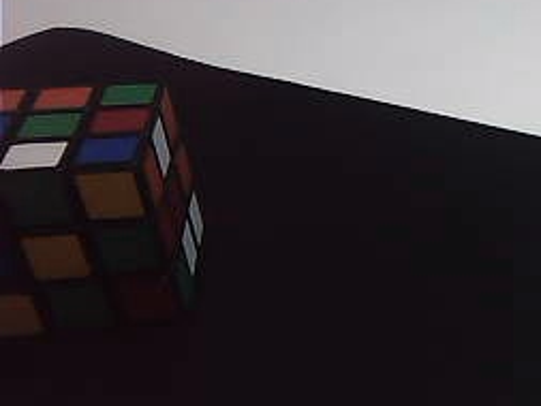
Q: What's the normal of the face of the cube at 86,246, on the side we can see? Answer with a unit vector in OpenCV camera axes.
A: [-0.04, 0.53, -0.85]
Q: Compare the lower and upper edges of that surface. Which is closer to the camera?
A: the upper edge
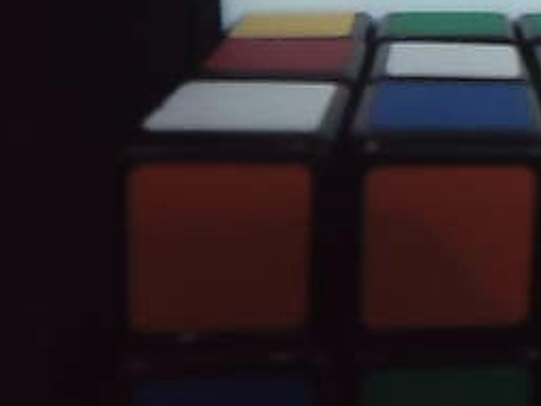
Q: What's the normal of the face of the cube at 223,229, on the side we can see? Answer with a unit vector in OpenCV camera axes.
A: [-0.16, 0.34, -0.93]
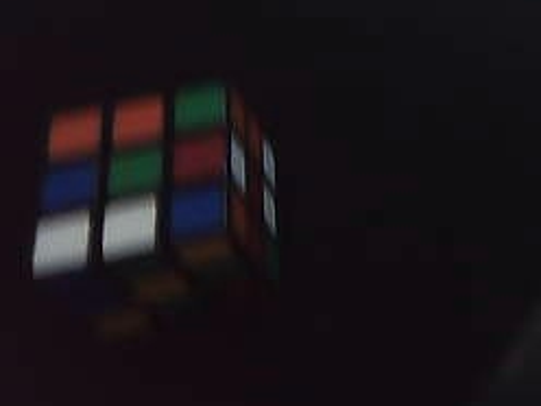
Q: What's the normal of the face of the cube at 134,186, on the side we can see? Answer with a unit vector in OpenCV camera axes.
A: [-0.27, -0.43, -0.86]
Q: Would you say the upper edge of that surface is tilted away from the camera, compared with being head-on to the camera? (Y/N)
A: Y
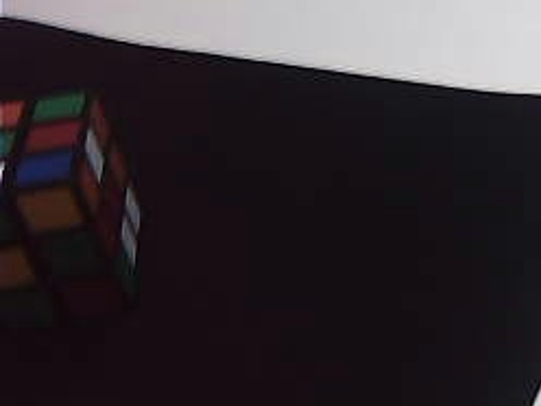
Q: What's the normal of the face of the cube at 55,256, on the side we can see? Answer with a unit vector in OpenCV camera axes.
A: [0.07, 0.60, -0.80]
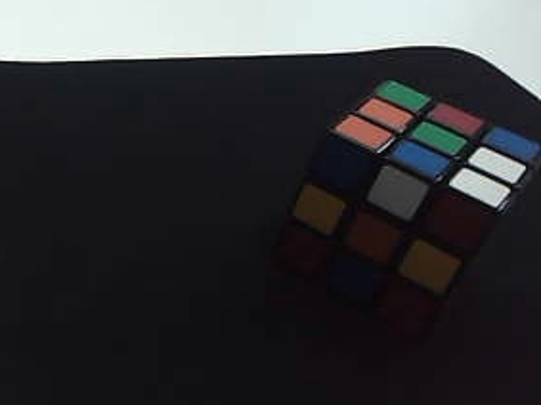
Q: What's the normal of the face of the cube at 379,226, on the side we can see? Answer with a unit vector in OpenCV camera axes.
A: [-0.41, 0.40, -0.82]
